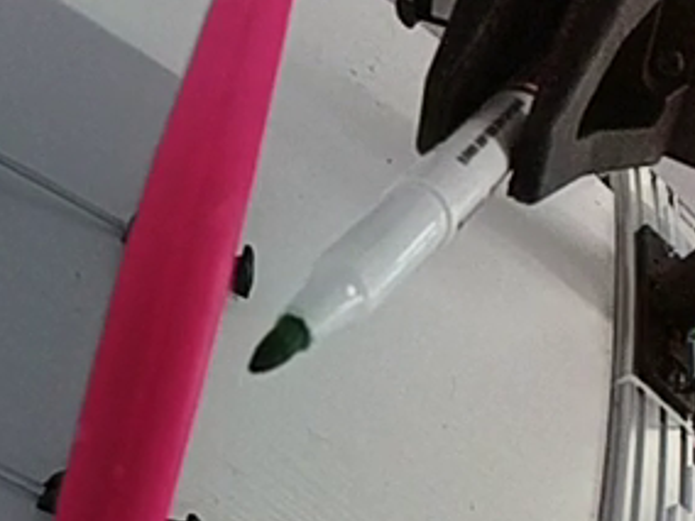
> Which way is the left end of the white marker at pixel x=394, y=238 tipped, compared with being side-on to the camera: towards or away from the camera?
Towards.
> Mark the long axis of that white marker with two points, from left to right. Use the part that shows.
x=252, y=372 and x=532, y=99
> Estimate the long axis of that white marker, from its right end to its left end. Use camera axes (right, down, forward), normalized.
x=-0.52, y=0.47, z=-0.71
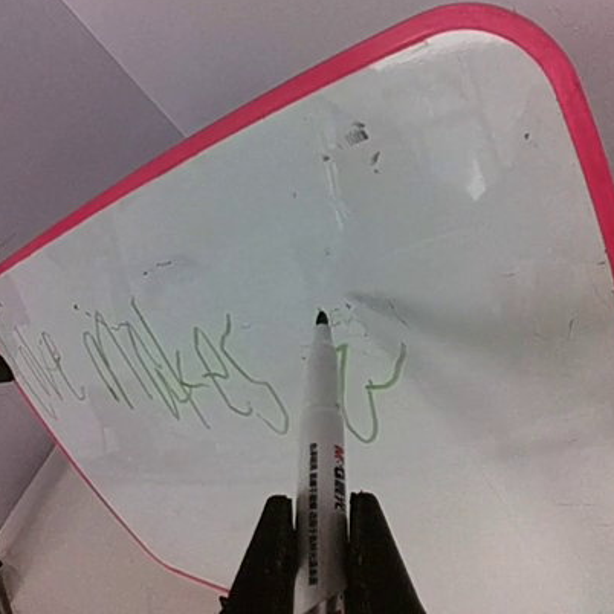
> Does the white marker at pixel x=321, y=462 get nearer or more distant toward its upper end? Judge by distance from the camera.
More distant.
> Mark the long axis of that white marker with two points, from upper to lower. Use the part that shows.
x=322, y=312 and x=321, y=613
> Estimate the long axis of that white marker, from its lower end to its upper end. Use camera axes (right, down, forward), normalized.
x=0.03, y=-0.48, z=0.88
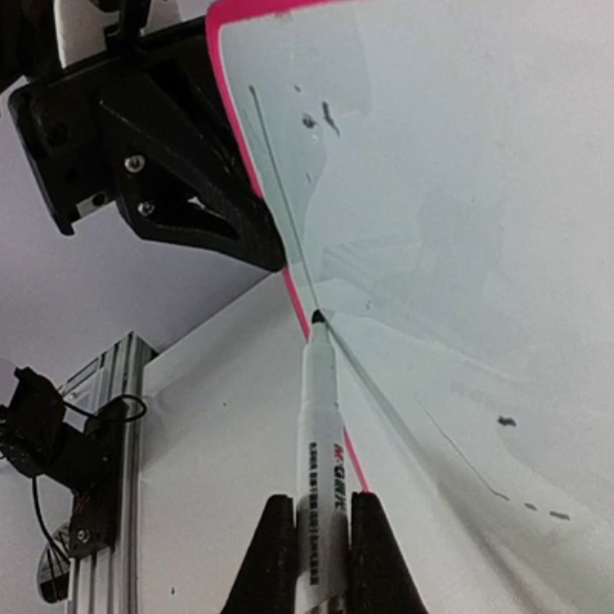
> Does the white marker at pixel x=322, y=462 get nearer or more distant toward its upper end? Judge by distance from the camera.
More distant.
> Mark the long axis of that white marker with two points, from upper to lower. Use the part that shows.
x=320, y=312 and x=325, y=613
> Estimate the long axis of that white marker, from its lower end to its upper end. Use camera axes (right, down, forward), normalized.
x=0.01, y=-0.61, z=0.79
